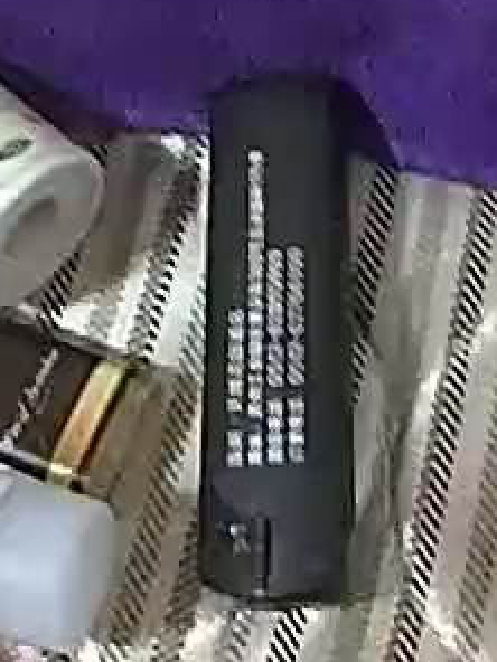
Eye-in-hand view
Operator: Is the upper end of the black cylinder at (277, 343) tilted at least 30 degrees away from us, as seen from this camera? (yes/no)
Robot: no
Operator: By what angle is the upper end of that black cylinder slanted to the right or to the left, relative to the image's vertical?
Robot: to the left by 1 degree
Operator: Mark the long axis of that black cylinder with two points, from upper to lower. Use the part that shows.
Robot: (272, 79) and (281, 607)
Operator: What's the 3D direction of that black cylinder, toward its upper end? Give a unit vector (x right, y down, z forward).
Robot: (-0.01, -0.96, 0.29)
